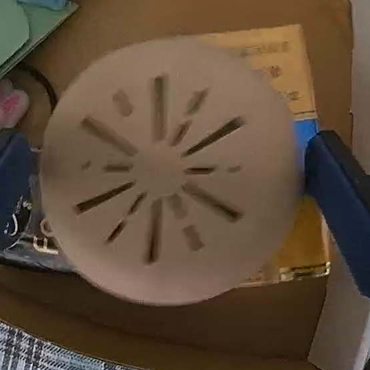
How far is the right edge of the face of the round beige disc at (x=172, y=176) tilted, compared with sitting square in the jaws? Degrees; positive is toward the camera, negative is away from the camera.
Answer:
3
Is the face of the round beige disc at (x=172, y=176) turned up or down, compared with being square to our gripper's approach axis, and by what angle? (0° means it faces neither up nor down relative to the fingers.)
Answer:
Up by 41 deg.
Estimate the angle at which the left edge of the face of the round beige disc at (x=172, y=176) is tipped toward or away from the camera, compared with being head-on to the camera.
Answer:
Away by 2 deg.
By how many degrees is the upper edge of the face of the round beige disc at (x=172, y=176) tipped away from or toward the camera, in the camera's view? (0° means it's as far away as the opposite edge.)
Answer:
Away by 4 deg.
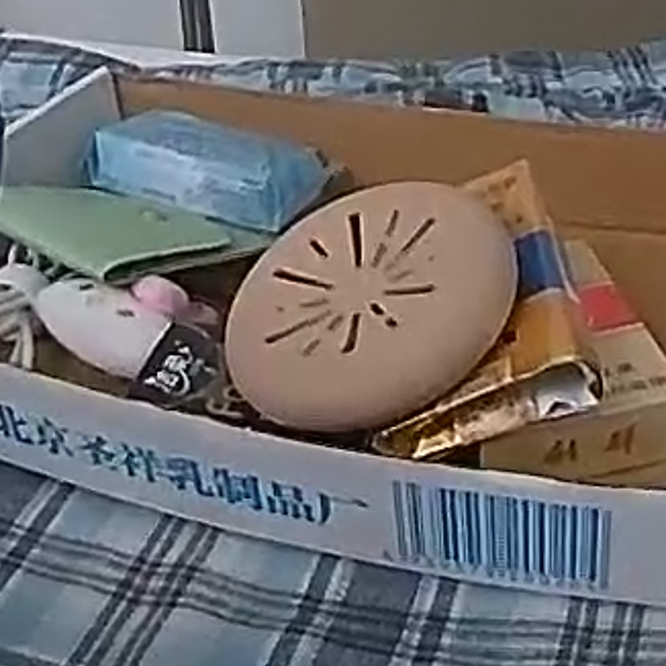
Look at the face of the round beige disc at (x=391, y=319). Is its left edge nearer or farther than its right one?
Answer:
Farther.
